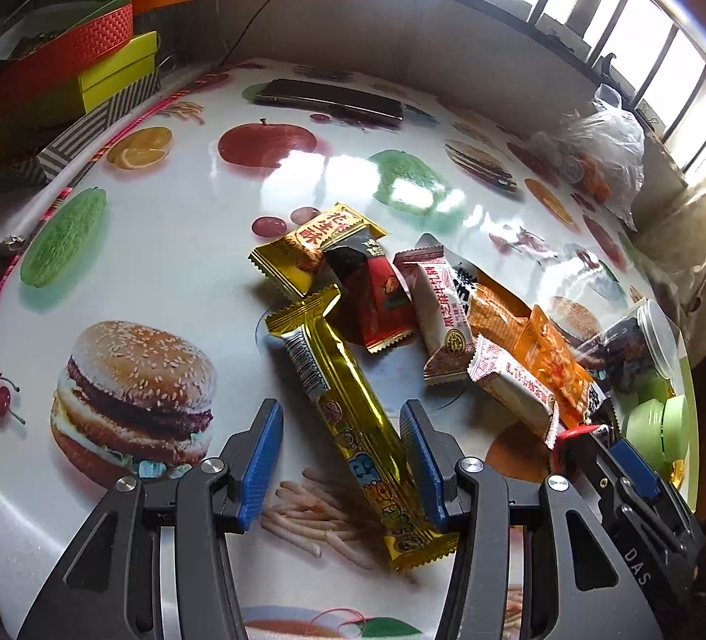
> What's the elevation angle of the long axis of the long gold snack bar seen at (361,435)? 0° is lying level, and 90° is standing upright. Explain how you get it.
Ends: upper (293,303); lower (431,562)
Axis, lower to upper (right, down, forward): [-0.47, -0.82, 0.32]
Up: [0.23, -0.45, -0.86]
Result: 1°
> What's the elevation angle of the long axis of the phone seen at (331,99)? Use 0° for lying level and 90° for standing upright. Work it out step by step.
Ends: right (403,118); left (257,88)
Axis, left to right (right, down, forward): [0.96, 0.27, 0.10]
Up: [0.23, -0.45, -0.86]
Result: 1°
